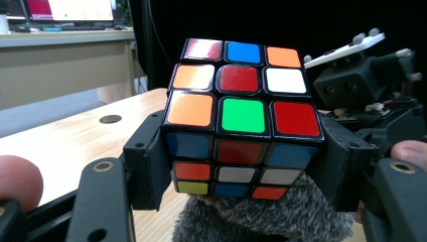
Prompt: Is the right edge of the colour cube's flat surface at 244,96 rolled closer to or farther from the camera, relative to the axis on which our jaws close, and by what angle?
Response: 3 degrees farther from the camera

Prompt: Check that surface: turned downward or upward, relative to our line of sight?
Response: upward

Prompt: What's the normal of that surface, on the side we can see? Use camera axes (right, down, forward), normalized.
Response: (0.06, -0.58, -0.81)

